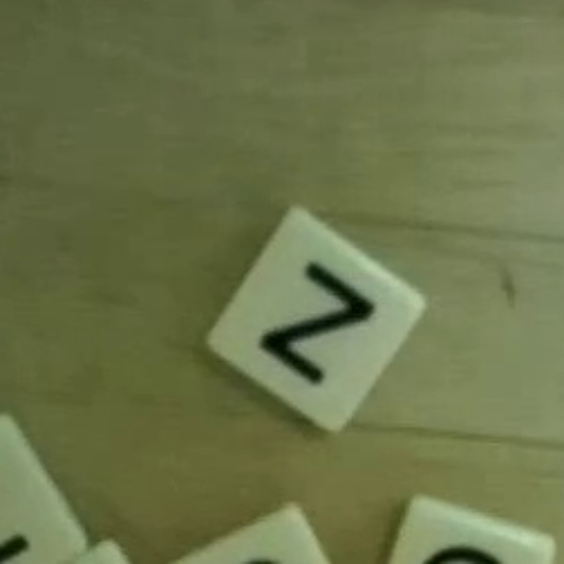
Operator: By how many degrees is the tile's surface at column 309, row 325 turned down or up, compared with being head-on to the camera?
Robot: Down by 8°
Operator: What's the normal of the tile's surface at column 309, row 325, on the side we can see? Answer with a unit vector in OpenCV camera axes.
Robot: [-0.03, 0.12, -0.99]
